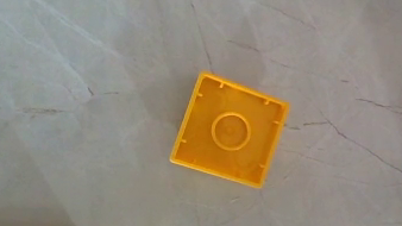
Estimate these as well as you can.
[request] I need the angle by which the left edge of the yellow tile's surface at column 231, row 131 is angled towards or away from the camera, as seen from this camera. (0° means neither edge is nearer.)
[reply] 5° towards
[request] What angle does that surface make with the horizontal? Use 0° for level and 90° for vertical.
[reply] 1°
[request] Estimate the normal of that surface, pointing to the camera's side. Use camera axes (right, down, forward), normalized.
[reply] x=0.03, y=-0.02, z=-1.00
